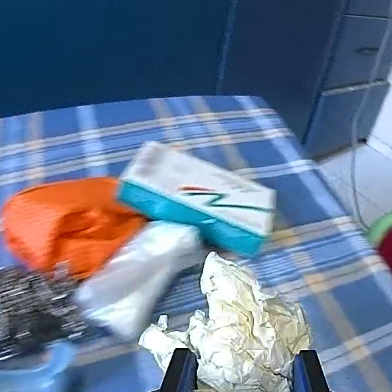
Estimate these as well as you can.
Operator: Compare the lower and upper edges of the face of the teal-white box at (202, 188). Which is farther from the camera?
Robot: Upper.
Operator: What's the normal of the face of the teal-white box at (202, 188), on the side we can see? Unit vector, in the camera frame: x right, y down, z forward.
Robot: [0.32, -0.74, -0.60]
